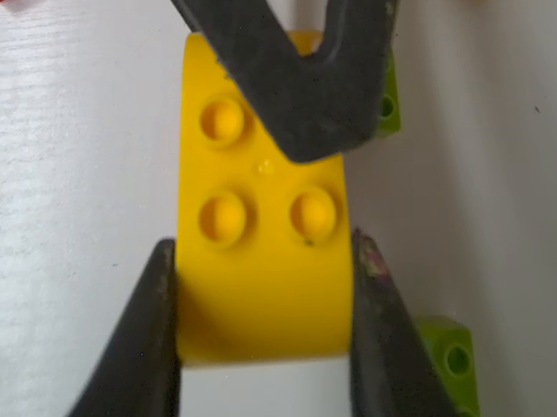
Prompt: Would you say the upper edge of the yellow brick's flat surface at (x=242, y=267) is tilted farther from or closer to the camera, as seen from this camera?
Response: closer to the camera

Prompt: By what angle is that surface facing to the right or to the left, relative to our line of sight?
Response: 0 deg

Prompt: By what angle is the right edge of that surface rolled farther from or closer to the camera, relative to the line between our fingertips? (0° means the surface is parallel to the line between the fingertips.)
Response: 3 deg farther from the camera

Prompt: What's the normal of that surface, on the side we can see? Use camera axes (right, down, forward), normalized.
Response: [0.07, 0.09, -0.99]

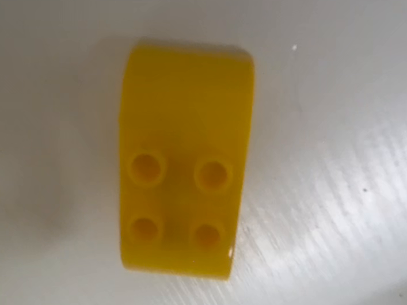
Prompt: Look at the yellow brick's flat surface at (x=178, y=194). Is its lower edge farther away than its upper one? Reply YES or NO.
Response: YES

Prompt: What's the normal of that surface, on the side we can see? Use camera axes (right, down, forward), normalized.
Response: [-0.09, 0.24, -0.97]

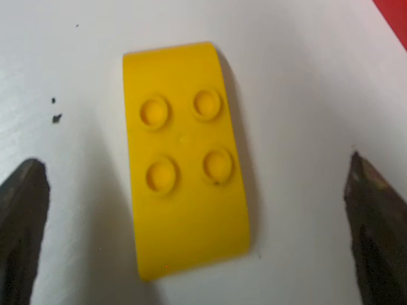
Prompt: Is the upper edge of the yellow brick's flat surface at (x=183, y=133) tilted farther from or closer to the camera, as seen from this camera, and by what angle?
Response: 6 deg farther from the camera

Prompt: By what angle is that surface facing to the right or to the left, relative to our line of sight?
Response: 5 deg to the right

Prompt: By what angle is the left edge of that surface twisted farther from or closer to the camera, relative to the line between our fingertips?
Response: 6 deg closer to the camera

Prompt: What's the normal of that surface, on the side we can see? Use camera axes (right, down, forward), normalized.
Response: [0.13, -0.06, -0.99]

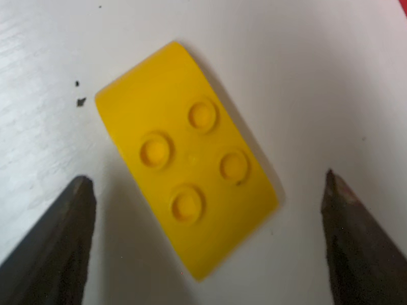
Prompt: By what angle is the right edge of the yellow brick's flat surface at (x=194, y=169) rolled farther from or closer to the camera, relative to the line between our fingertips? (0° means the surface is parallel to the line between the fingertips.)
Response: 10 deg farther from the camera

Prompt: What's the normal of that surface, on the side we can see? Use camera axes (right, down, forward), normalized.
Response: [0.16, 0.14, -0.98]

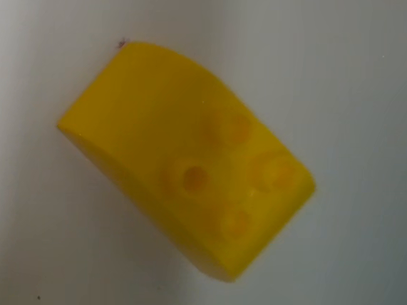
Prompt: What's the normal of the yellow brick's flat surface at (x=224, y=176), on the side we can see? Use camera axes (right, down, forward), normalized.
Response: [0.67, 0.14, -0.73]

